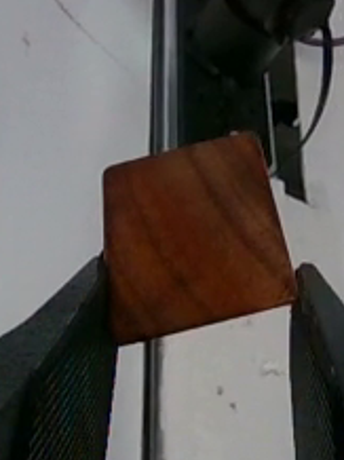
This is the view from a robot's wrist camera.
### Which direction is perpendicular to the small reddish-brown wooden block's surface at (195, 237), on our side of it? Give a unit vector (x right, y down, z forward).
x=-0.21, y=-0.65, z=-0.73

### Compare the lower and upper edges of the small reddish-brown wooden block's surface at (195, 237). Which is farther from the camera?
Upper.

